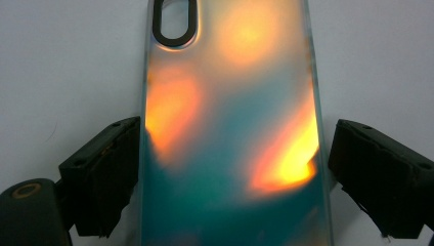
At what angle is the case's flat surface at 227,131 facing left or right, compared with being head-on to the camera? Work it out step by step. Normal (right, down, forward): (-0.01, -0.19, -0.98)
Result: right by 2°
